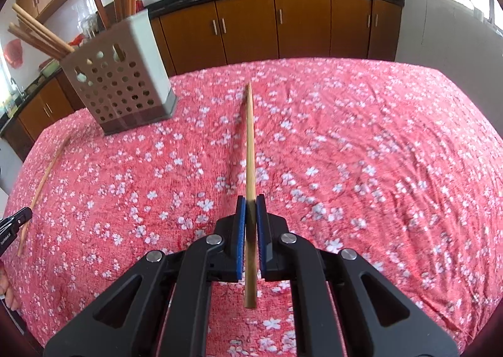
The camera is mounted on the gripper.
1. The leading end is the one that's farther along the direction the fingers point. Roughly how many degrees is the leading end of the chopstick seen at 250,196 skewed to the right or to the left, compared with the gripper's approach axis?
left by 1°
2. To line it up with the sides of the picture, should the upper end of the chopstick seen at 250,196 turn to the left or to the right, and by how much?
turn it right by 1°
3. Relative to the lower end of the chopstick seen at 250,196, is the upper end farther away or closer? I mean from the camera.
farther away
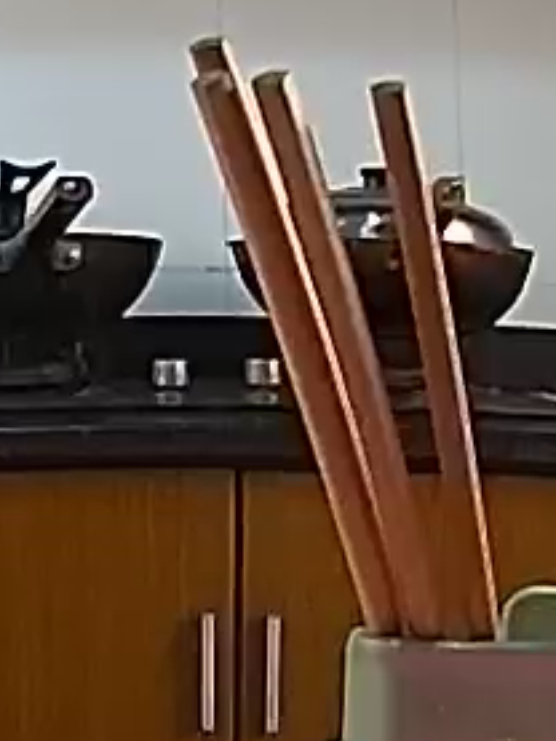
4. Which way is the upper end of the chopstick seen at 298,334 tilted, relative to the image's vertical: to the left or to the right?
left
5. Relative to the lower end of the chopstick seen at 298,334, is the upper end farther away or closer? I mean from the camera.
closer
